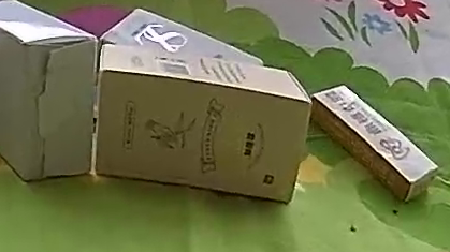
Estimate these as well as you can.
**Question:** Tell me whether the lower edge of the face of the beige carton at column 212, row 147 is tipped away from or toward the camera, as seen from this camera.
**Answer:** away from the camera

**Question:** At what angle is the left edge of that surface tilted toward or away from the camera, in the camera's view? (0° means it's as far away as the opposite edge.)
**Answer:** 8° toward the camera

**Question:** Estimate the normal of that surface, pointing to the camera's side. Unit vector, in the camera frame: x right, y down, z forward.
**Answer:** x=0.15, y=0.29, z=-0.94

